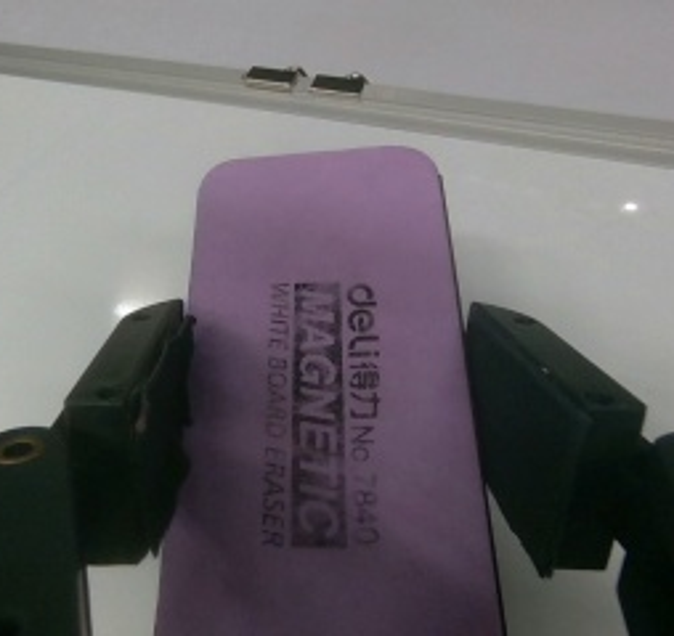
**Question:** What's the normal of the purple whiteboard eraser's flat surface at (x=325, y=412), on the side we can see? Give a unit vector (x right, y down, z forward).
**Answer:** x=-0.04, y=-0.40, z=-0.92

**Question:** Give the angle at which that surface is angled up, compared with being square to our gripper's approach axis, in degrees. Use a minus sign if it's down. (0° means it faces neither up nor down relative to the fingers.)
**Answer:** 42

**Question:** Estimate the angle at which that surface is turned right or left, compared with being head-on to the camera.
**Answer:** 4 degrees left.

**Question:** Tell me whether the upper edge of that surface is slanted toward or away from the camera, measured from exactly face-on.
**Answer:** Away.

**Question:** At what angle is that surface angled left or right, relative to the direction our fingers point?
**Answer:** 12 degrees left.

